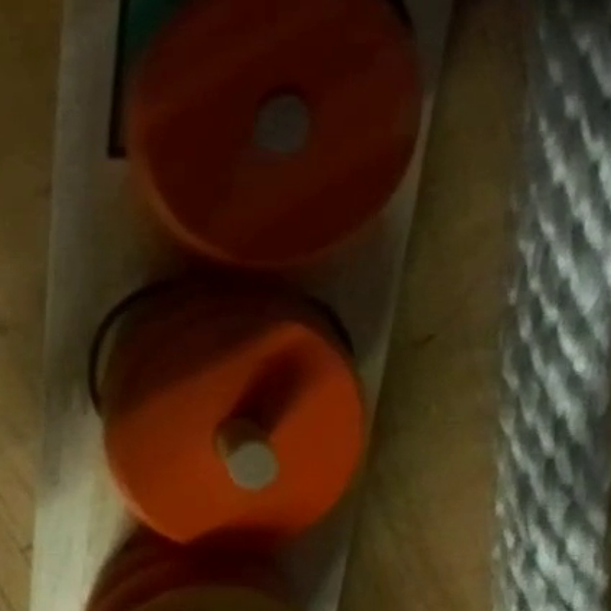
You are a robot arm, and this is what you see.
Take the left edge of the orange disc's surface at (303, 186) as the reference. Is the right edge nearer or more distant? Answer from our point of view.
more distant
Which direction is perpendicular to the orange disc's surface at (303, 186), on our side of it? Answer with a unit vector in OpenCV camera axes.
x=0.24, y=0.20, z=-0.95
